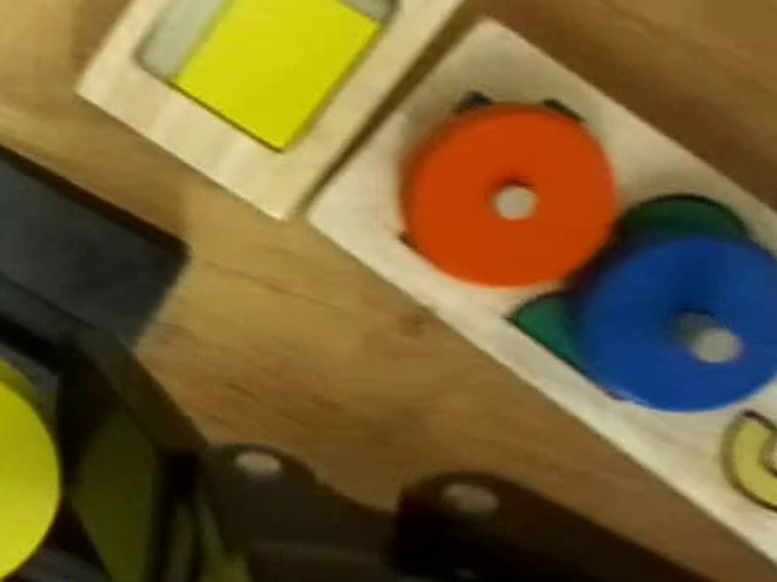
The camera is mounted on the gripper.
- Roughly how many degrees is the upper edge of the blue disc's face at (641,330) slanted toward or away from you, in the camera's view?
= 21° toward
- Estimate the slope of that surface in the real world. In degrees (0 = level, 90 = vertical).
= 10°
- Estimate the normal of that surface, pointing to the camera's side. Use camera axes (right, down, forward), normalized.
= (0.00, 0.33, -0.95)
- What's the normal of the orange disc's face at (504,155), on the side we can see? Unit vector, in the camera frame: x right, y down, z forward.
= (0.13, 0.32, -0.94)
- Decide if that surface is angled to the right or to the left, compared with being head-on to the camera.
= right
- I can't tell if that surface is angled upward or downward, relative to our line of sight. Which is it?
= down
